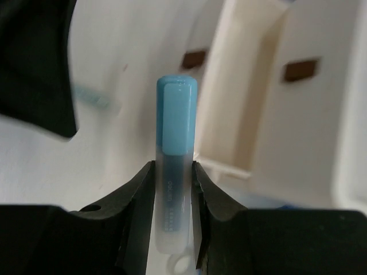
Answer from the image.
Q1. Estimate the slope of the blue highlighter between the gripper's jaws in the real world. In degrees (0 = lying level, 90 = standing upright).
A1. 18 deg.

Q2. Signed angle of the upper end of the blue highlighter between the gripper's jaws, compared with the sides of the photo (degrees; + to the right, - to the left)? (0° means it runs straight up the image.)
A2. 2

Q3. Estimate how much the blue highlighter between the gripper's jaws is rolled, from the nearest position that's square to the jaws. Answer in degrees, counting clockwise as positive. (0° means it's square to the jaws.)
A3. 3

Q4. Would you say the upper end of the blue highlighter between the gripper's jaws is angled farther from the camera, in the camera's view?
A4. No.

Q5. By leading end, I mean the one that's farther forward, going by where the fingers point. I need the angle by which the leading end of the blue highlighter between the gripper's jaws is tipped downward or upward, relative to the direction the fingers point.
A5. 56 deg up.

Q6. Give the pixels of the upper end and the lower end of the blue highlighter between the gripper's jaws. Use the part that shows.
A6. (178, 75) and (171, 254)

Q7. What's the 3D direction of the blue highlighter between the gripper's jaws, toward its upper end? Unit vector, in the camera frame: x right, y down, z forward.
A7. [0.05, -0.96, -0.28]

